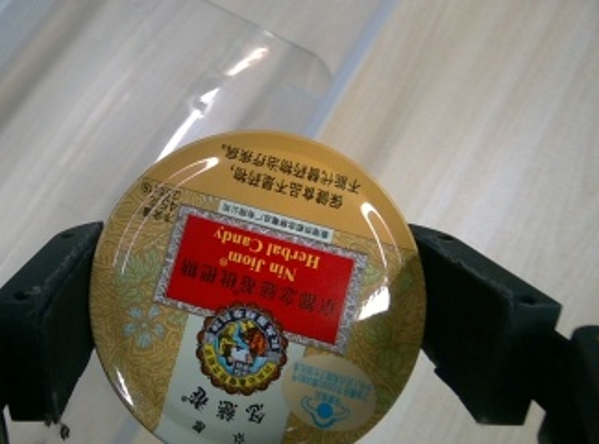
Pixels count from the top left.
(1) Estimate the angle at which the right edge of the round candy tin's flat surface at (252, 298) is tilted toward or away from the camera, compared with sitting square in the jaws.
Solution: 0°
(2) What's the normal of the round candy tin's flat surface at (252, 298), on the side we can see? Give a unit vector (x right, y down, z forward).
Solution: [0.20, -0.08, -0.98]
